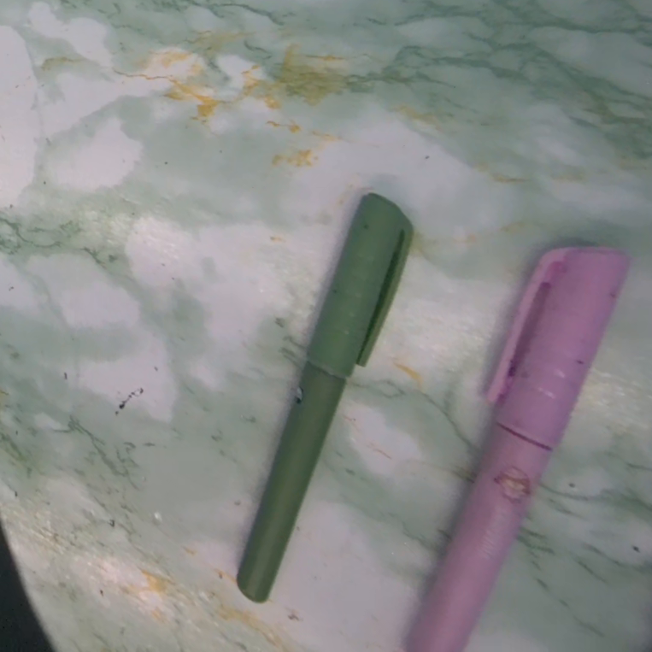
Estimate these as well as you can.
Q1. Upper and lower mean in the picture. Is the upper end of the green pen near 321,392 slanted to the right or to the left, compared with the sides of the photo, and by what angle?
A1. to the right by 21 degrees

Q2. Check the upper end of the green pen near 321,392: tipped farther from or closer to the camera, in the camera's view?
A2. closer to the camera

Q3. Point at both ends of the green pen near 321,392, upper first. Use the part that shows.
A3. 393,199 and 245,595

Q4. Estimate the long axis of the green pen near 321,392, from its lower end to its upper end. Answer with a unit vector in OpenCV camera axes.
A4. (0.37, -0.92, -0.11)

